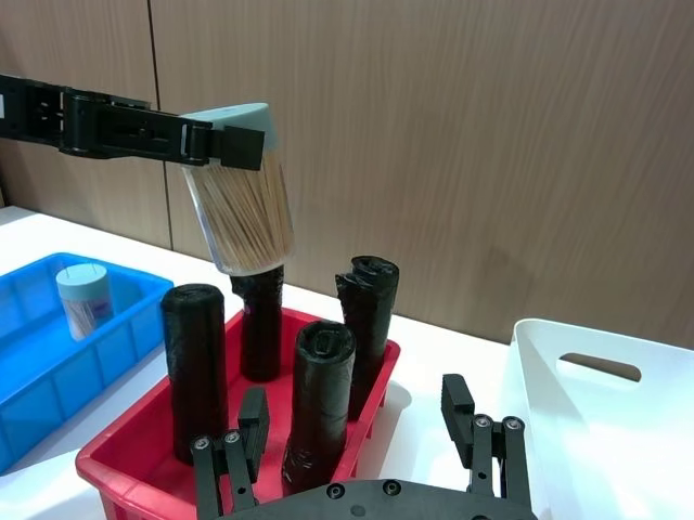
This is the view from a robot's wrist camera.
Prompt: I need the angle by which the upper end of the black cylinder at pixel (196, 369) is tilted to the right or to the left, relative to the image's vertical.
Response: 4° left

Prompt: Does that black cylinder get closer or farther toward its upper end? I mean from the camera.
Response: closer

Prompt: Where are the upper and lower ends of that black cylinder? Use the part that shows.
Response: (191, 284) and (203, 461)

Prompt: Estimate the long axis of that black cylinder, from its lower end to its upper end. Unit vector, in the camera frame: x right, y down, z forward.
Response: x=0.10, y=-0.90, z=-0.42

